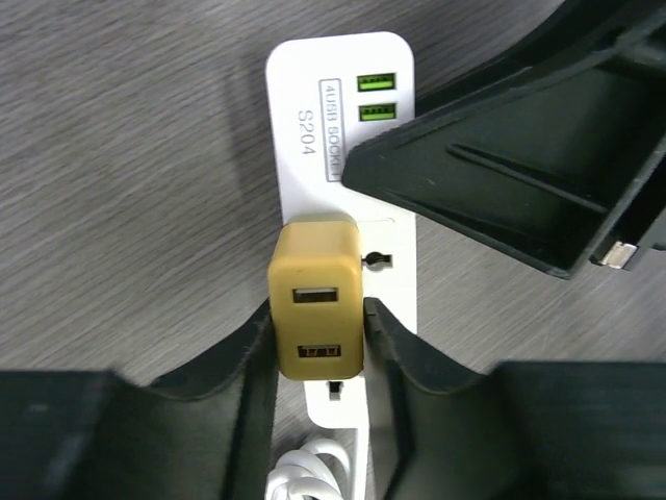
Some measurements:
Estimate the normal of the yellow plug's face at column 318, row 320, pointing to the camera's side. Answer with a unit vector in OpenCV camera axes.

x=0.03, y=0.39, z=-0.92

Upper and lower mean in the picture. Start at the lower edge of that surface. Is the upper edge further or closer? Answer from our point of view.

closer

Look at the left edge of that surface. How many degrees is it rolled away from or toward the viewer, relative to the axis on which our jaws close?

1° toward the viewer

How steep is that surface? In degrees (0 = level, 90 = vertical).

22°

